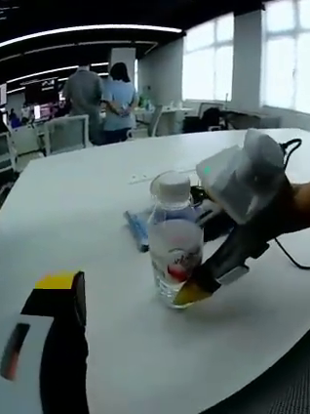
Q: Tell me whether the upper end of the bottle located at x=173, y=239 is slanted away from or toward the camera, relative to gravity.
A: Away from the camera.
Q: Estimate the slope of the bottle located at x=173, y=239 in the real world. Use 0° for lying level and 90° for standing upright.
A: 81 degrees.
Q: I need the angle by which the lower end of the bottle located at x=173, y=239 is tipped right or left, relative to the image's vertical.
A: Left by 2 degrees.
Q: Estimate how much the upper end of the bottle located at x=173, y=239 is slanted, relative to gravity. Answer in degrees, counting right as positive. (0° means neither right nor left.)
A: 4
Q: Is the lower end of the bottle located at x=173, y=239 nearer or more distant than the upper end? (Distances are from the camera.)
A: More distant.
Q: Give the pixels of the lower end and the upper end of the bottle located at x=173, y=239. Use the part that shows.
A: x=172, y=307 and x=176, y=172
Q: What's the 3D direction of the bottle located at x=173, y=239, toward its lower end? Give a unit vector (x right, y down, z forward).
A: [-0.01, 0.93, 0.38]
